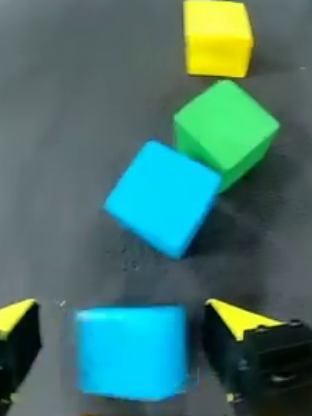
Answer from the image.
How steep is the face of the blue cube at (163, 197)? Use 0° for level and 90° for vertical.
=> 1 deg.
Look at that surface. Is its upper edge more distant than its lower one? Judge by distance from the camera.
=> Yes.
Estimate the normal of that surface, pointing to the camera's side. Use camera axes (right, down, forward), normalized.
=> x=-0.08, y=-0.26, z=-0.96
